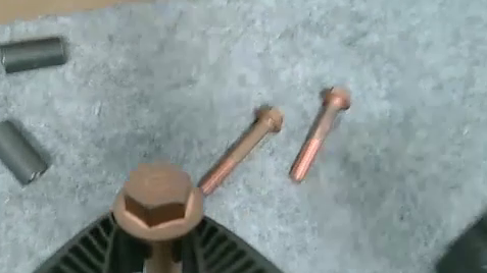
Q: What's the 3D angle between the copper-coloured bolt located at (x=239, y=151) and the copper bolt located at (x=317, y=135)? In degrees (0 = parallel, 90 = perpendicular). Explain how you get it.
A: Ends: lower (x=201, y=191); upper (x=278, y=109)
Axis, upper to lower (right, down, forward): (-0.62, 0.66, -0.42)
Other ends: upper (x=341, y=88); lower (x=293, y=180)
Other axis, lower to upper: (0.46, -0.80, 0.38)
Result: 13 degrees
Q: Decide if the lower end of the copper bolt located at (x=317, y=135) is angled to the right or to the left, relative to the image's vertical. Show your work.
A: Ends: lower (x=293, y=180); upper (x=341, y=88)
Result: left
